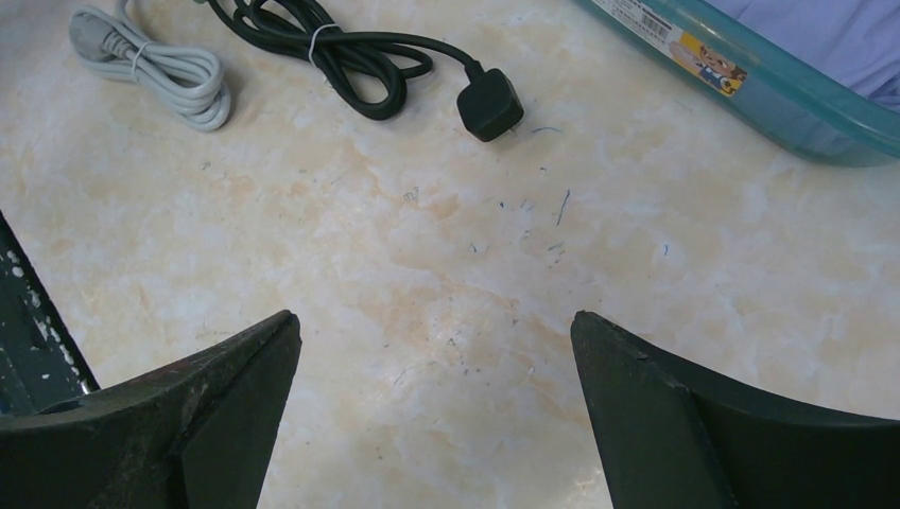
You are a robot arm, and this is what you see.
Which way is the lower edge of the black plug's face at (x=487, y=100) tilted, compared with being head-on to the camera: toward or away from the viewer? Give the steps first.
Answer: Normal (right, down, forward): (-0.56, -0.15, -0.81)
Result: Toward.
